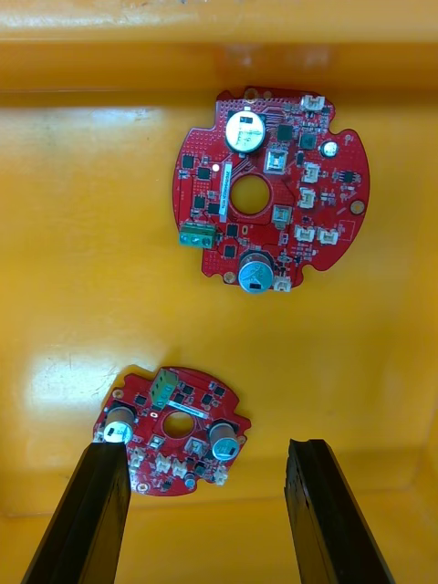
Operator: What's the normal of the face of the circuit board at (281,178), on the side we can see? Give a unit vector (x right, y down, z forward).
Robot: [-0.09, 0.37, -0.92]
